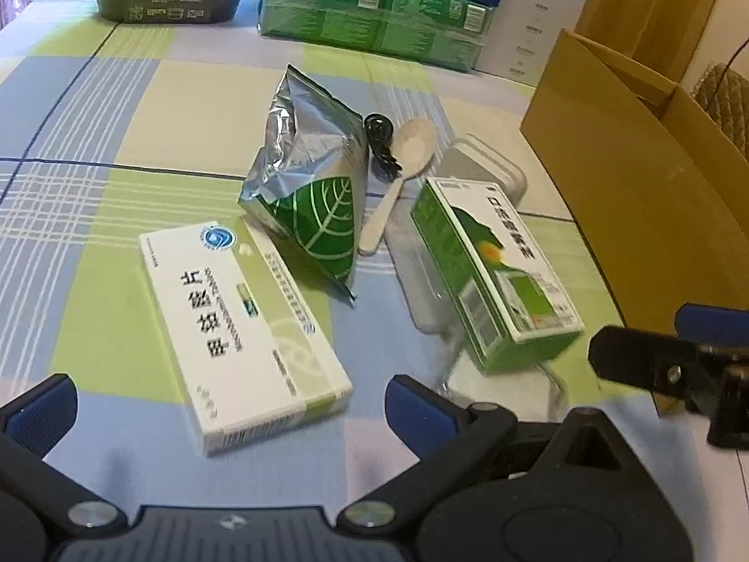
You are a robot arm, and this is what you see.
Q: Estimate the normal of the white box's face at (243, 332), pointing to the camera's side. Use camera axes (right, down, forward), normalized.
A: (0.31, -0.63, -0.71)
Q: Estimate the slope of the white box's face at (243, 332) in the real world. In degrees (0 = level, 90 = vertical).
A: 2°
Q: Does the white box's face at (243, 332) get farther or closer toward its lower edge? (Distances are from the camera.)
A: closer
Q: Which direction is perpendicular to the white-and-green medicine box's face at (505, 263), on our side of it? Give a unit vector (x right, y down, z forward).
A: (0.31, -0.63, -0.71)
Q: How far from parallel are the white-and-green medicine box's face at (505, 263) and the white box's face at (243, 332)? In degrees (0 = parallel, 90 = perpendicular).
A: 0°
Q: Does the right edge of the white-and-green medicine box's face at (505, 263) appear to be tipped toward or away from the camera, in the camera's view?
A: away
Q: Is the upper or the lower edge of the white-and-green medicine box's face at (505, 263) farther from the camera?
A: upper
